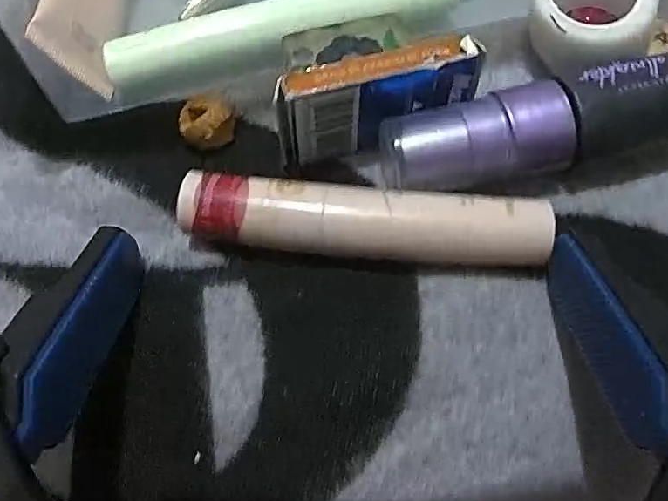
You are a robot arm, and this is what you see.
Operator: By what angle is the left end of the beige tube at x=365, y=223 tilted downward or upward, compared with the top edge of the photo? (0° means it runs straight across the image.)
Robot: 5 degrees upward.
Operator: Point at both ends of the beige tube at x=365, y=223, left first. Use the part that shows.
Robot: x=177, y=200 and x=554, y=234
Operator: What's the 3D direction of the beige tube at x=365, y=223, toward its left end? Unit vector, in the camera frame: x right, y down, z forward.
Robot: (-0.99, -0.10, 0.02)
